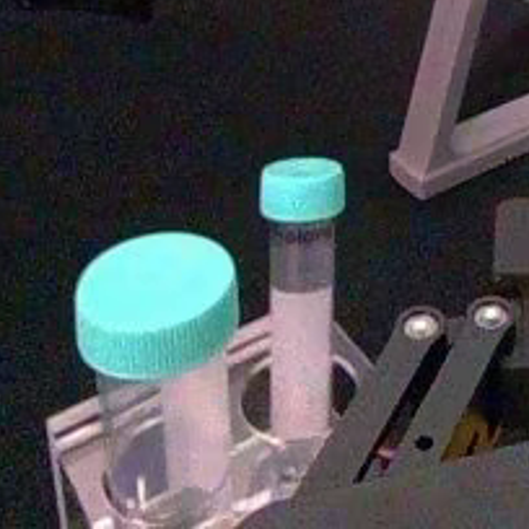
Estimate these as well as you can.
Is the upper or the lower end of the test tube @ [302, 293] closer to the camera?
The upper end
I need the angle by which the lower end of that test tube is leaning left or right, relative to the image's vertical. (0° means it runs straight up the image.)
0°
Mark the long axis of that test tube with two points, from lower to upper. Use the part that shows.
[301, 438] and [303, 158]
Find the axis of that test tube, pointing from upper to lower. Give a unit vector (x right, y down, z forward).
[0.03, 0.92, 0.39]
